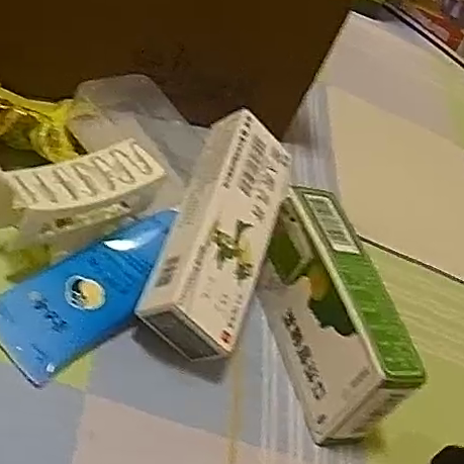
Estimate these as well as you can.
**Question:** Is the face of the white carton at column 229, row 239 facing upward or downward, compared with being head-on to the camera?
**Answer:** Up.

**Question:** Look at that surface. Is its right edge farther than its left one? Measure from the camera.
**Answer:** Yes.

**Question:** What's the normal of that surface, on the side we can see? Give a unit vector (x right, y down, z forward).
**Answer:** (0.69, -0.27, -0.67)

